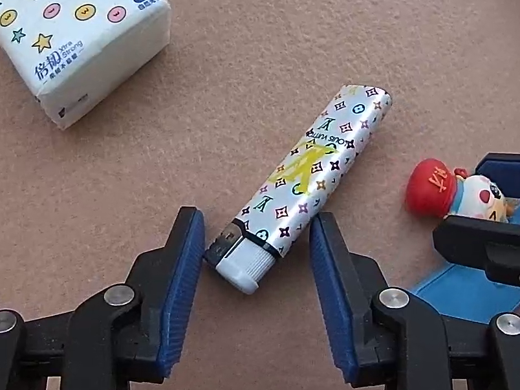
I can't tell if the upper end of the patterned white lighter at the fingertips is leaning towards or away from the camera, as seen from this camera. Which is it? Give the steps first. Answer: Ends: upper [376, 84]; lower [225, 278]
Axis, lower to upper (right, down, forward): [0.61, -0.74, 0.29]
Result: away
